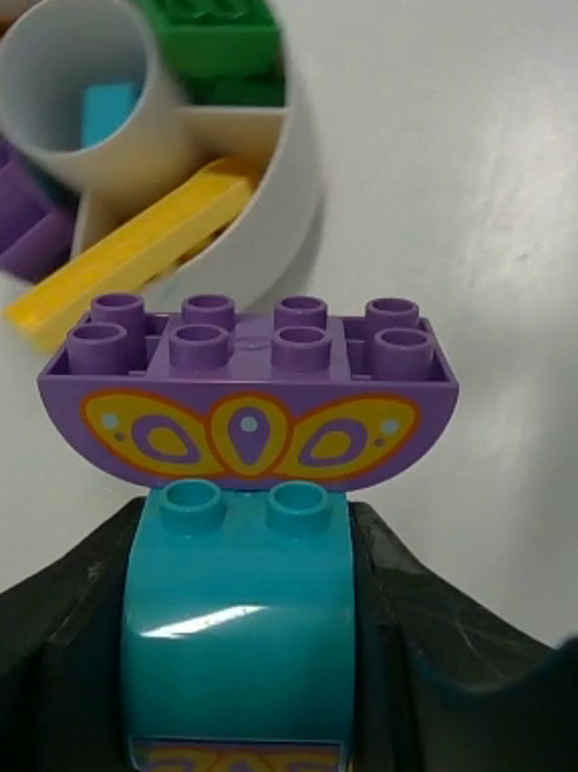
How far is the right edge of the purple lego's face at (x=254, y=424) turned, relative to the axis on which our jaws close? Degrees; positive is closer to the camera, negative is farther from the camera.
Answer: 1
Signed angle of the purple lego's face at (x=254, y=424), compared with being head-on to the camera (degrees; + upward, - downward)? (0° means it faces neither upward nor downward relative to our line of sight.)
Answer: -30
